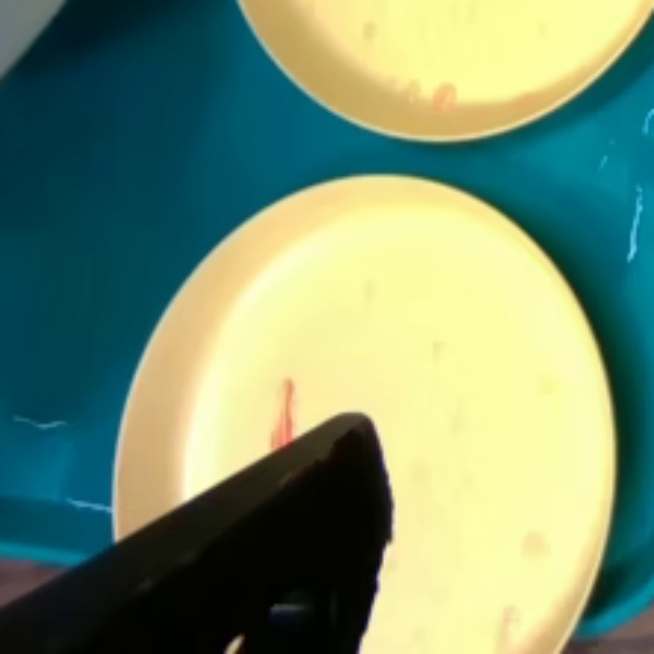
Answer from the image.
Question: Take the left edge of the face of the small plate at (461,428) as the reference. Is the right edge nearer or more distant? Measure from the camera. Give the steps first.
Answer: Normal (right, down, forward): (-0.62, 0.04, -0.78)
Result: nearer

